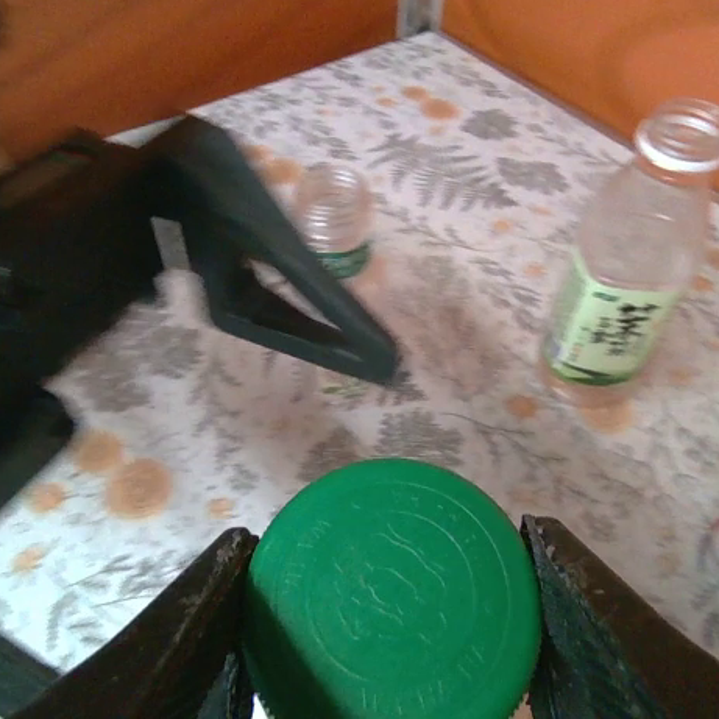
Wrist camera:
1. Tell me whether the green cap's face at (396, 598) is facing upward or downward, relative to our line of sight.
up
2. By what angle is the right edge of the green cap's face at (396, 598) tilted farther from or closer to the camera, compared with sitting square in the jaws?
0 degrees
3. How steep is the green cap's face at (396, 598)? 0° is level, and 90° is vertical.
3 degrees
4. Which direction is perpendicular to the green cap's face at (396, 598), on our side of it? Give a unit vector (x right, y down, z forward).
(-0.04, -0.58, -0.81)
